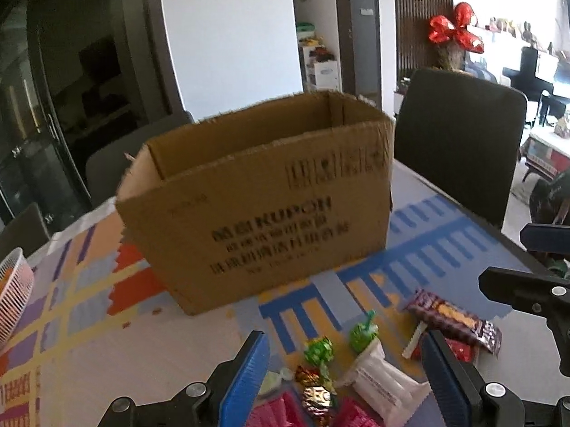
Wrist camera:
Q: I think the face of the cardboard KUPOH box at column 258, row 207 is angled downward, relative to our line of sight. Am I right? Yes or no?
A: yes
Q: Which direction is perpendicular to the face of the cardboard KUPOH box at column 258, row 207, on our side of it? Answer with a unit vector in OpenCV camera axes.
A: x=0.23, y=0.56, z=-0.80
